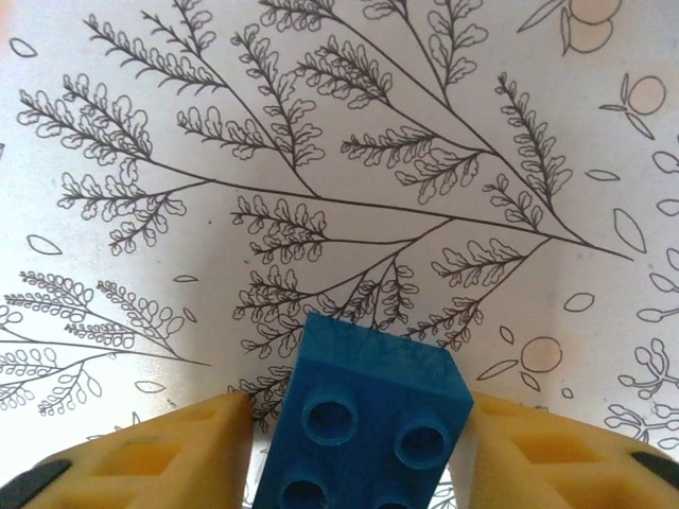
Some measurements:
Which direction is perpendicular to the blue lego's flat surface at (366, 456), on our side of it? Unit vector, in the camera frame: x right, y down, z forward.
(-0.06, 0.25, -0.97)
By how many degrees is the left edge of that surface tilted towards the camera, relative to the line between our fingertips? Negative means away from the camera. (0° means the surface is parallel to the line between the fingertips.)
-3
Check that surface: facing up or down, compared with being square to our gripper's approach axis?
up
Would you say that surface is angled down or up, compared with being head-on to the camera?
down
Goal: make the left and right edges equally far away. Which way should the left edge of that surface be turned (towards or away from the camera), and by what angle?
0°
